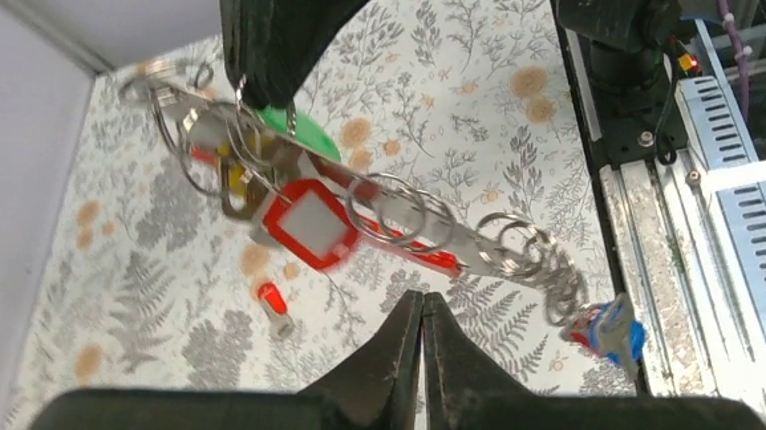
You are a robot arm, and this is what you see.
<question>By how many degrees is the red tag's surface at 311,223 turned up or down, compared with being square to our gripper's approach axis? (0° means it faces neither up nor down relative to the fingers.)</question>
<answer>up by 15°</answer>
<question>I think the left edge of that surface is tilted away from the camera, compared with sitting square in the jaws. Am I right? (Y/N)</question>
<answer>N</answer>
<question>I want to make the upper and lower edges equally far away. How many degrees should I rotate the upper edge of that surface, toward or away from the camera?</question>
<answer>turn it away from the camera by 31°</answer>
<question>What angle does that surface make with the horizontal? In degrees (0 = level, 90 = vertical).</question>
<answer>71°</answer>
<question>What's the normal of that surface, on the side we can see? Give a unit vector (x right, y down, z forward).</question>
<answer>(0.32, 0.50, -0.81)</answer>
